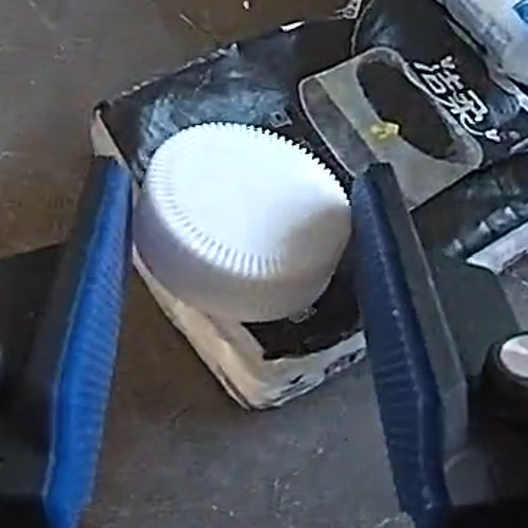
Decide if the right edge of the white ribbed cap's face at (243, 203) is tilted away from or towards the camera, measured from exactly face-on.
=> away
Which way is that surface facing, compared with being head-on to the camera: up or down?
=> up
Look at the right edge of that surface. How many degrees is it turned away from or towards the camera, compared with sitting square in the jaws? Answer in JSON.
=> {"direction": "away", "degrees": 11}
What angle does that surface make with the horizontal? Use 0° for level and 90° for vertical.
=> 8 degrees
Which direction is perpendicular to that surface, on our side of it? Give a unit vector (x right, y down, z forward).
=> [0.23, -0.56, -0.80]
